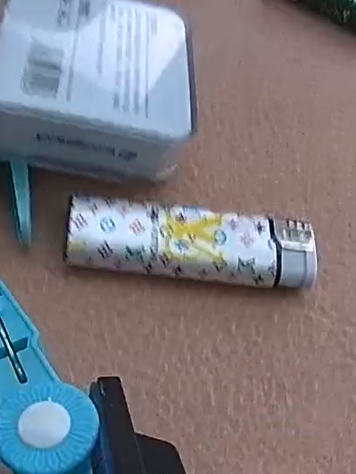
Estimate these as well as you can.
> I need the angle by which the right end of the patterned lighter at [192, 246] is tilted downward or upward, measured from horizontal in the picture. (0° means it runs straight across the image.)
9° down
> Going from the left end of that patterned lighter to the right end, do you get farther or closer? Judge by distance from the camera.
farther
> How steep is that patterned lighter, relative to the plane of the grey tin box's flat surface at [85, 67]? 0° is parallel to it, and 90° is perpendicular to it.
9°
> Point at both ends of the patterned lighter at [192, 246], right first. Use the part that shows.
[318, 267] and [65, 227]
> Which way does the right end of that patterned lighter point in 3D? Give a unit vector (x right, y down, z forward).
[0.98, 0.15, 0.14]
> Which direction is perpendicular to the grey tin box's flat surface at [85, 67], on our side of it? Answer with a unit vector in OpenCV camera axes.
[0.35, -0.45, -0.82]
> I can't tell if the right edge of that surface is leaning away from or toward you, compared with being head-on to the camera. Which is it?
away
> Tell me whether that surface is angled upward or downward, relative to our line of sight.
up
